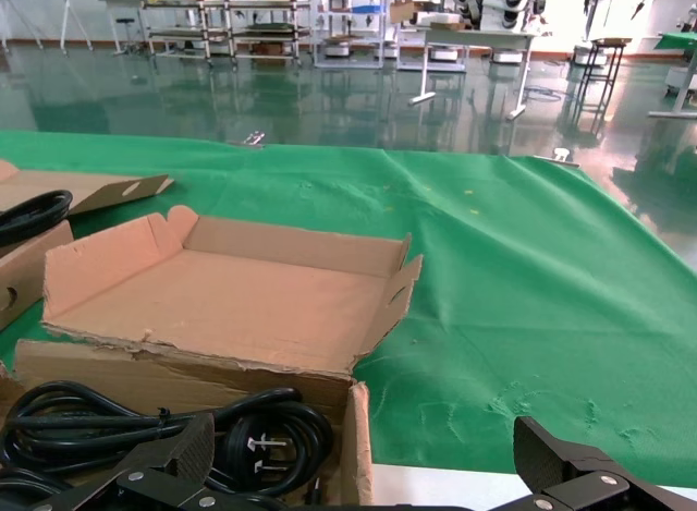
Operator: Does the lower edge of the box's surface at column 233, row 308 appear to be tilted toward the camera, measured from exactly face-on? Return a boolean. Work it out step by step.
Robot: Normal (right, down, forward): [0.05, -0.93, -0.36]
Result: true
